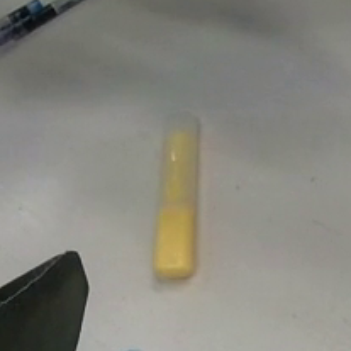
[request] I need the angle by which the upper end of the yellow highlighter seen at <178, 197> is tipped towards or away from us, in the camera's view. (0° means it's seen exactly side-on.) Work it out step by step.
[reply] Ends: upper <184, 115>; lower <173, 279>
Axis, lower to upper (right, down, forward): x=0.06, y=-0.83, z=0.56
Result: Away by 33 degrees.
